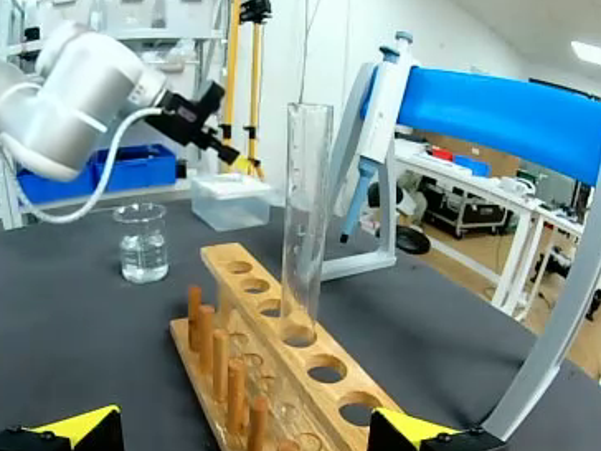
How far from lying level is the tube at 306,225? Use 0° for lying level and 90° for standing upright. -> 87°
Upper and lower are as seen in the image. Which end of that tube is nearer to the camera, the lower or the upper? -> The upper end
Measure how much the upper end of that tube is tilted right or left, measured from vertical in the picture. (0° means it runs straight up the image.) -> 3° right
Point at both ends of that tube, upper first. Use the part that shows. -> 311,105 and 297,346
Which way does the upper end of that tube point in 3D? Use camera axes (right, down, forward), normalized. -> [0.05, -0.93, -0.37]
